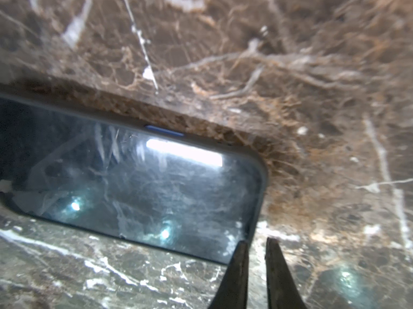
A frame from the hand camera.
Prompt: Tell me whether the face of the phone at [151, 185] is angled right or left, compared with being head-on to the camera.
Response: left

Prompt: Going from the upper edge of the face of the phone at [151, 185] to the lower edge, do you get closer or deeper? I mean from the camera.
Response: deeper

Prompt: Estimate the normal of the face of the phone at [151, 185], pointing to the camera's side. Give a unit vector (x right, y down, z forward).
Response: (-0.32, 0.41, -0.85)

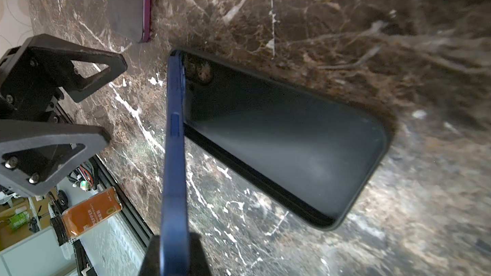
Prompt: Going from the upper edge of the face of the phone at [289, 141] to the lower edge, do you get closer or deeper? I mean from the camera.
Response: deeper

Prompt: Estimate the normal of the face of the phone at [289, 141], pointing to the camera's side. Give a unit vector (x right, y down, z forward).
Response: (-0.54, 0.35, -0.77)

